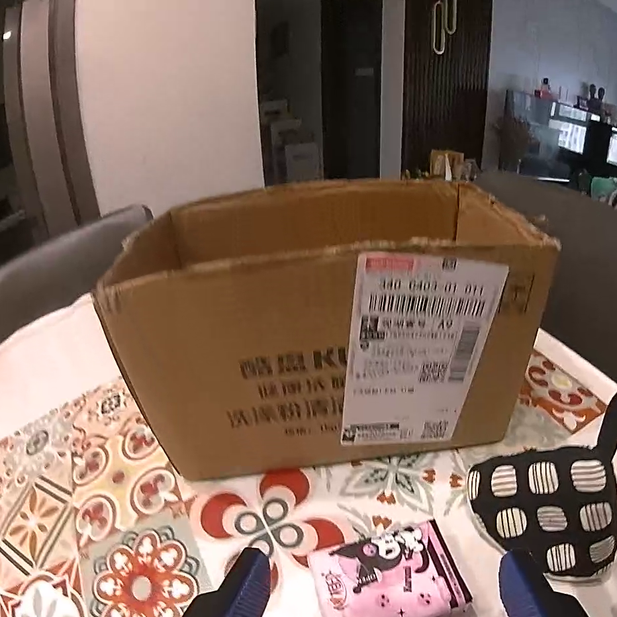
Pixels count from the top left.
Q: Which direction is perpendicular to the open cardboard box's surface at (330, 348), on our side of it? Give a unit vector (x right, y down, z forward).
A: x=0.04, y=0.50, z=-0.87
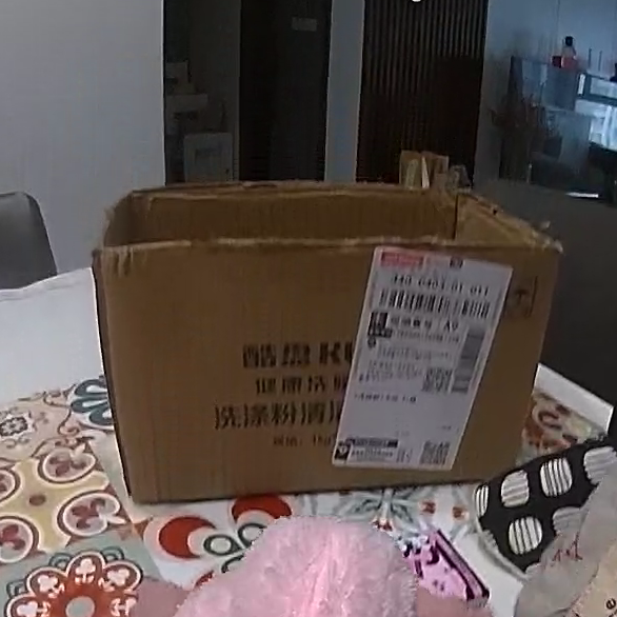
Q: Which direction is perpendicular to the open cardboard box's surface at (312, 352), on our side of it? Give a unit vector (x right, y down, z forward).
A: x=0.15, y=0.38, z=-0.91
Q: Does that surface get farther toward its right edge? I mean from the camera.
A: yes
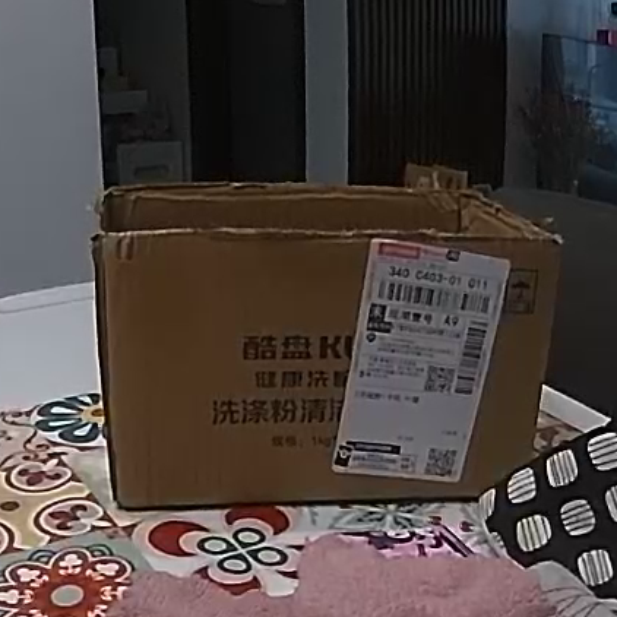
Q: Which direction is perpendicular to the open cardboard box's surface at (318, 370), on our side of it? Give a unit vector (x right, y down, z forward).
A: x=0.18, y=0.29, z=-0.94
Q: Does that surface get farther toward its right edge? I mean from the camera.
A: yes
